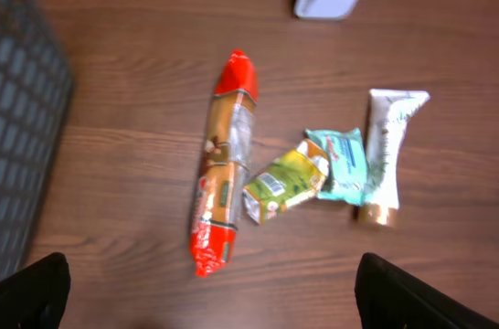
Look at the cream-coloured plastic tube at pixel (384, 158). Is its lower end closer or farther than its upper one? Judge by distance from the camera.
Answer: Closer
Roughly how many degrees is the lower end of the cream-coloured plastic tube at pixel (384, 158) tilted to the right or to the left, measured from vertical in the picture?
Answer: 7° left
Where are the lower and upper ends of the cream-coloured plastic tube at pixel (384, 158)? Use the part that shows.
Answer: (375, 224) and (392, 89)
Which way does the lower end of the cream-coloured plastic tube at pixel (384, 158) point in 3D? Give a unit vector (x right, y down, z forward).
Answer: x=-0.21, y=0.95, z=-0.25
